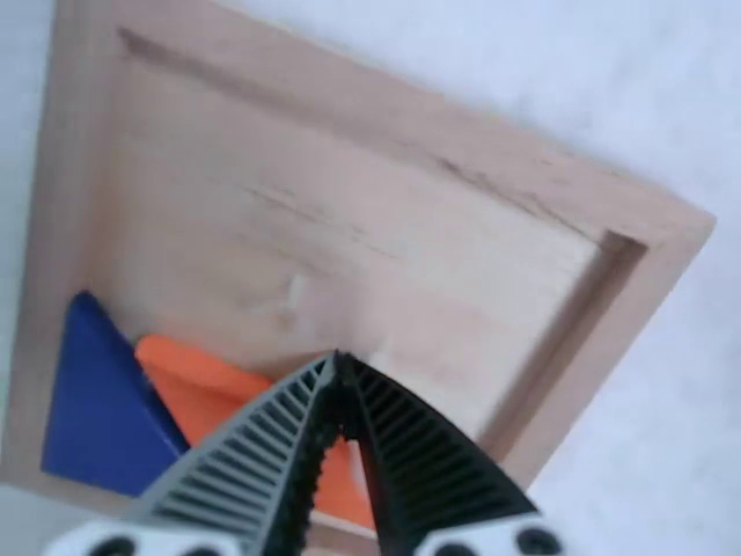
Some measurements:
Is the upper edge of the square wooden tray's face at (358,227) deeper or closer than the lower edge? closer
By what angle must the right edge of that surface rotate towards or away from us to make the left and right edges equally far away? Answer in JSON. {"turn": "away", "degrees": 2}
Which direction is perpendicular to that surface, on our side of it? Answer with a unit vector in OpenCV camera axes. [-0.01, 0.42, -0.91]
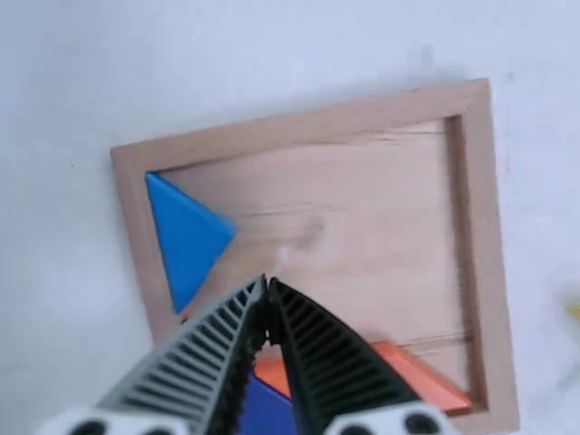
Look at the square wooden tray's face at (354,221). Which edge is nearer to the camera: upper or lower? upper
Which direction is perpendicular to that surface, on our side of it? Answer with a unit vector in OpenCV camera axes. [-0.01, 0.14, -0.99]
